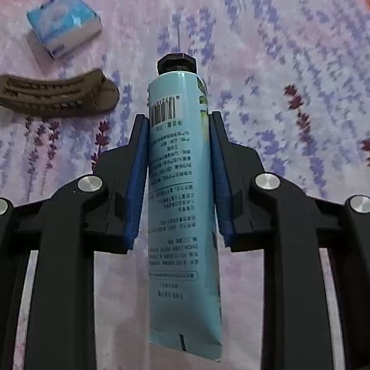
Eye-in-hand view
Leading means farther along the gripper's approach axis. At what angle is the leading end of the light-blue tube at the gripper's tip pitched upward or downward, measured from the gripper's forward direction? 41 degrees upward
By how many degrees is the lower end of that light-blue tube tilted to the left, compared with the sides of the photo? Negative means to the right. -1
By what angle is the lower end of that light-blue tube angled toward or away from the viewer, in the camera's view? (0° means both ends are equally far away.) 5 degrees toward the viewer
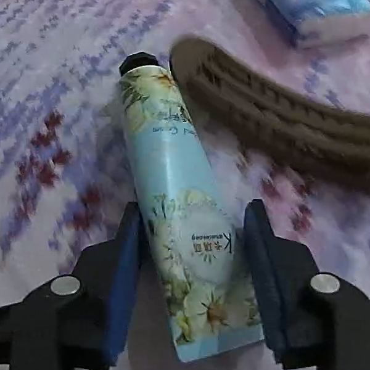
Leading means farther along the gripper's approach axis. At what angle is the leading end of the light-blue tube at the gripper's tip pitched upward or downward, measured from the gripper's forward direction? 40 degrees upward
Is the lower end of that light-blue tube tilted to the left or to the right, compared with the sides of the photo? to the right
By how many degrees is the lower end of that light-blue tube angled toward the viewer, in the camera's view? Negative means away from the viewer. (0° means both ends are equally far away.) 27
